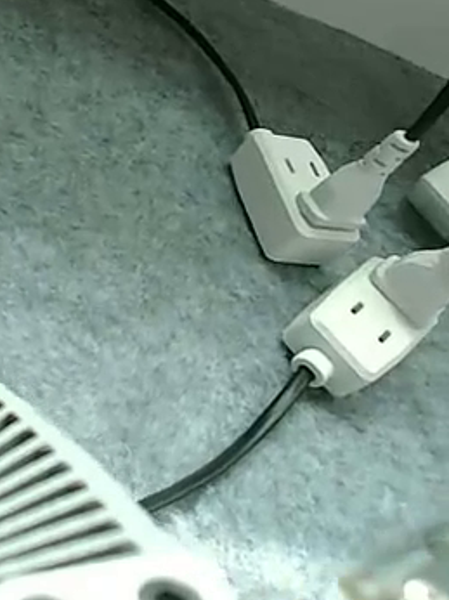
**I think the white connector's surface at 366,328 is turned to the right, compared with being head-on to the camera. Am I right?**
Yep

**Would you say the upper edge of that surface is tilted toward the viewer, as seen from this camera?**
Nope

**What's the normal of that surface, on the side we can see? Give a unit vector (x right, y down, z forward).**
x=0.47, y=-0.41, z=-0.78

